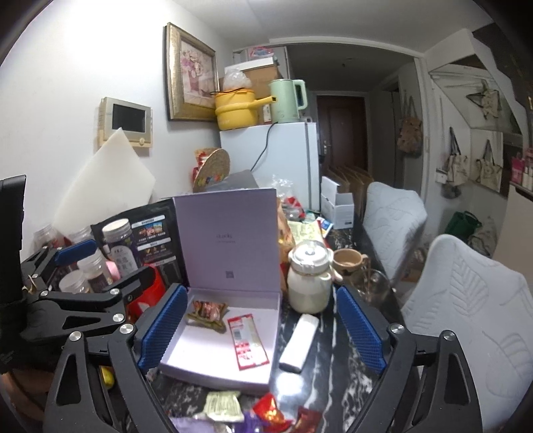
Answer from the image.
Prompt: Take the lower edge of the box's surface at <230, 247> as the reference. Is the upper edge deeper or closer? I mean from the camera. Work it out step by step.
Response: Normal (right, down, forward): x=-0.14, y=0.23, z=-0.96
Result: closer

